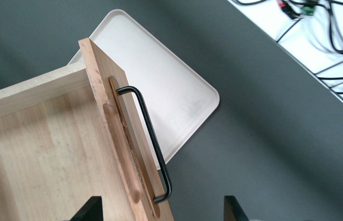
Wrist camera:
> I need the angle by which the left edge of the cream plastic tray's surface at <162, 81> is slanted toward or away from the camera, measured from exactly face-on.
9 deg away
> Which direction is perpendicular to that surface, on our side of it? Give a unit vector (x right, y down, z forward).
[-0.12, -0.06, -0.99]
